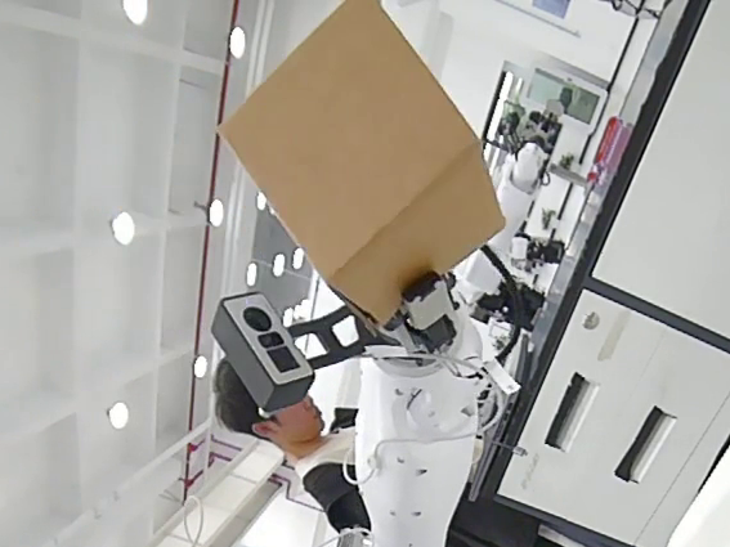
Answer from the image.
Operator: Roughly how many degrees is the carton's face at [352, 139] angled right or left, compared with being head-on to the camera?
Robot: Left by 22 degrees.
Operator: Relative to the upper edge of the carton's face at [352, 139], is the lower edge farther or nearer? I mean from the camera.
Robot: Nearer.
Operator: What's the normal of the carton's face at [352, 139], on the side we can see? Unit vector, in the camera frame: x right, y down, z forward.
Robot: x=-0.33, y=-0.27, z=-0.90
